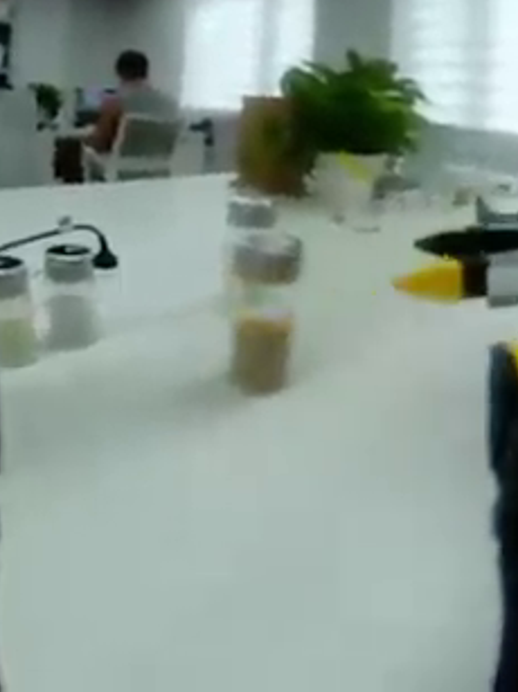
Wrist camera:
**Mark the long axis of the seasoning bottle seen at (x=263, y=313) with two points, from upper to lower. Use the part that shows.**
(x=270, y=232) and (x=256, y=393)

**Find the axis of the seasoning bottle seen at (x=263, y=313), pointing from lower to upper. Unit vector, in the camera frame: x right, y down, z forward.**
[0.07, -0.87, -0.48]

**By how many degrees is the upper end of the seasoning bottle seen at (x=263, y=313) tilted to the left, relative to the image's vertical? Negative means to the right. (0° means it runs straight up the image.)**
-5

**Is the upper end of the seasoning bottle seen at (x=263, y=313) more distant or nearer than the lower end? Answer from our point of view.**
Nearer

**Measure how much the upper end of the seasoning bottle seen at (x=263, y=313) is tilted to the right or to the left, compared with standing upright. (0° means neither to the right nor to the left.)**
1° to the right

